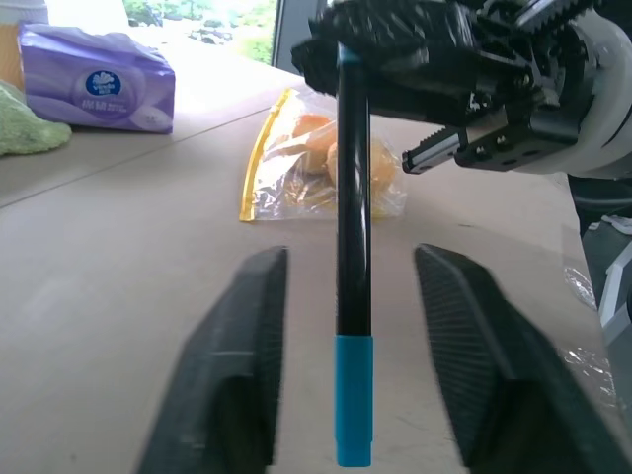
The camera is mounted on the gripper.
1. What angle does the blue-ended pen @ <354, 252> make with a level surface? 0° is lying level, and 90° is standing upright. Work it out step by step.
Ends: upper <352, 45>; lower <355, 467>
Axis, lower to upper (right, down, forward): (0.01, -0.98, 0.19)
Up: (0.20, -0.81, -0.56)
Result: 43 degrees
